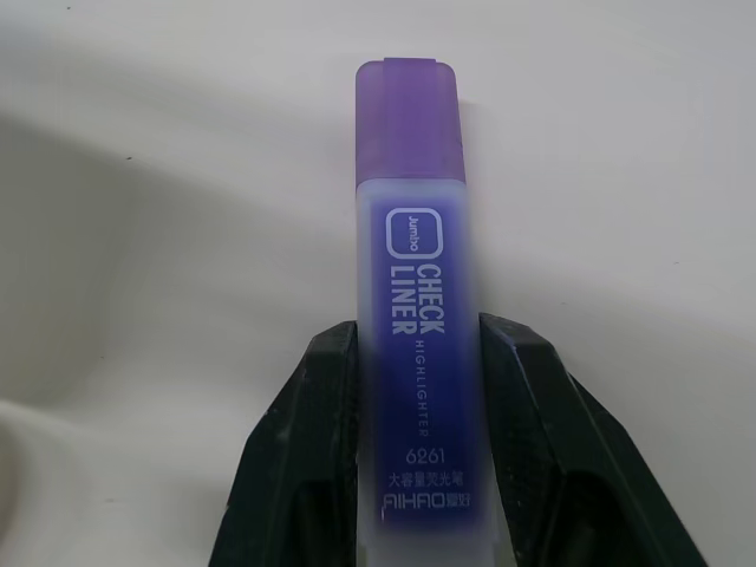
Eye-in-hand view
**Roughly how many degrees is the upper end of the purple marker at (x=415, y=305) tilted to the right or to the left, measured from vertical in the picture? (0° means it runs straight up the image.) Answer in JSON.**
{"direction": "left", "degrees": 3}

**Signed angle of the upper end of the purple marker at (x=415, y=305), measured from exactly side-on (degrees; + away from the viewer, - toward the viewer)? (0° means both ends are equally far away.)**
18

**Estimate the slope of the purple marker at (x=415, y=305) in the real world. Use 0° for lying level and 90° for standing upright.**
3°.

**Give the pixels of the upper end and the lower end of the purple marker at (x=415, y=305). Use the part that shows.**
(x=402, y=56) and (x=428, y=566)

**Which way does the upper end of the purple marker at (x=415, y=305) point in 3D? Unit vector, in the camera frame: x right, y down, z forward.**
(-0.03, -0.96, 0.29)

